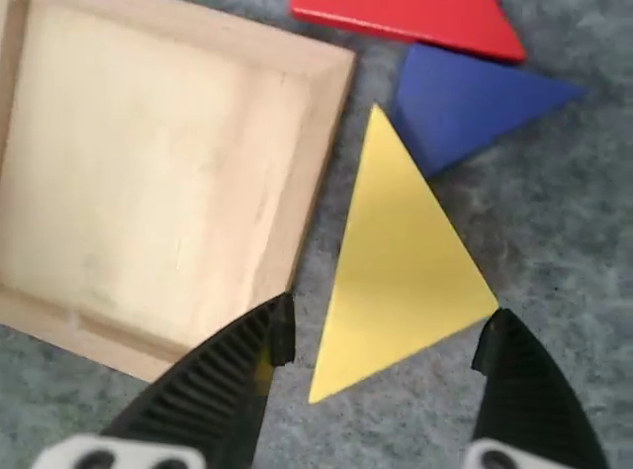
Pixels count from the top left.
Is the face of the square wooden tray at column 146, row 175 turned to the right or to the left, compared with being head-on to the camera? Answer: left
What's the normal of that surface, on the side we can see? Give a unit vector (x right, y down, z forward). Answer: [-0.22, 0.15, -0.97]
